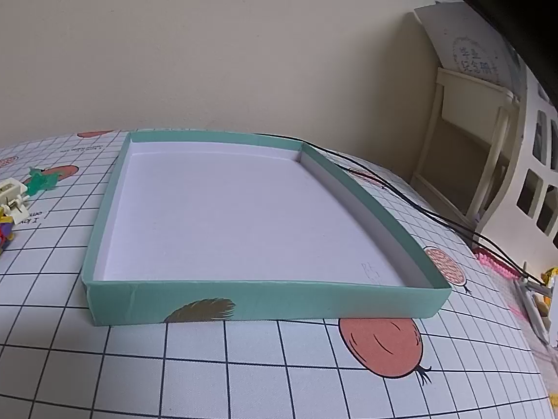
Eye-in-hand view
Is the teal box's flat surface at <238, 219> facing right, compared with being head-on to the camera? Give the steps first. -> Normal (right, down, forward): [0.22, -0.88, -0.43]
Result: Yes.
